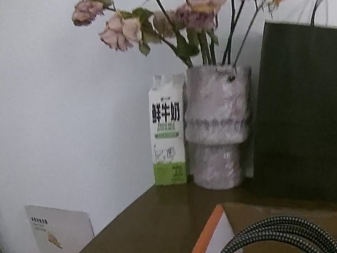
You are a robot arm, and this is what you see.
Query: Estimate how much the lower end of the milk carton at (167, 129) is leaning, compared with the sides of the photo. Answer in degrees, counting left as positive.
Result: -1
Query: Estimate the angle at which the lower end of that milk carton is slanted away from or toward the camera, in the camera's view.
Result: 8 deg away
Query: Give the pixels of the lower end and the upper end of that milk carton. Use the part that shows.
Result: (169, 184) and (168, 75)
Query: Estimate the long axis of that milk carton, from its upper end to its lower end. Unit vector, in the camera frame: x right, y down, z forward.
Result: [0.03, 0.99, 0.12]
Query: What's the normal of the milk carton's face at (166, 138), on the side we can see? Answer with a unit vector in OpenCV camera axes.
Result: [-0.22, 0.13, -0.97]
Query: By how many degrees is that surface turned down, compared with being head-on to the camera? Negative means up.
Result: 10
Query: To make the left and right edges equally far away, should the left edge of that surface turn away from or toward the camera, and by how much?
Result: turn it 13 deg toward the camera
